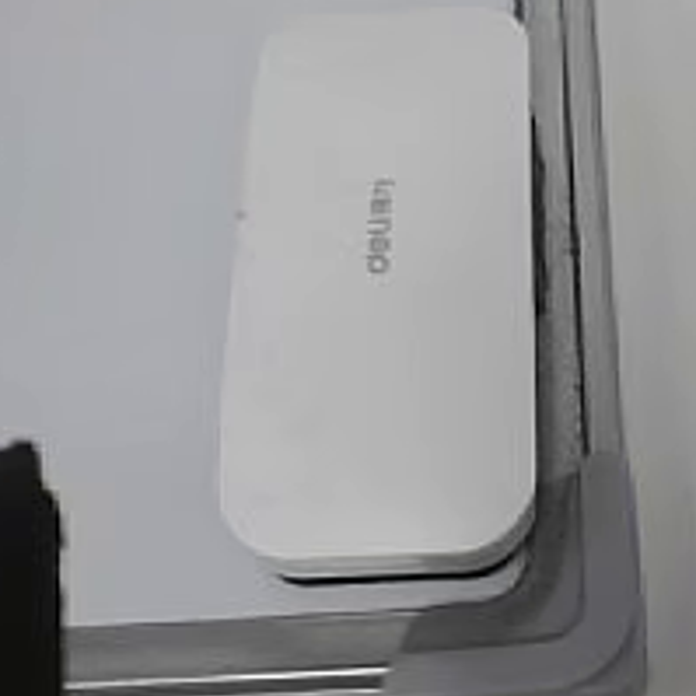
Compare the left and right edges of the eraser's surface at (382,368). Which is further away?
left
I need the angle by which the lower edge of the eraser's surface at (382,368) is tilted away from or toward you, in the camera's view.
36 degrees toward
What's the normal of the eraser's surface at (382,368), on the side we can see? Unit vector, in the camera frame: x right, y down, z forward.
[-0.16, -0.59, -0.79]
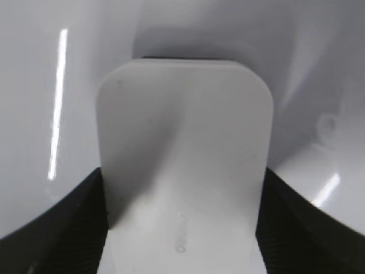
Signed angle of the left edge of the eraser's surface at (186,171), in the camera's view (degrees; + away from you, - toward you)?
0
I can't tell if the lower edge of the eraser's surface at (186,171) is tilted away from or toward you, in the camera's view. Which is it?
away
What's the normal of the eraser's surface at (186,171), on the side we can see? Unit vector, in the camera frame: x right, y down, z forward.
[-0.02, 0.37, -0.93]
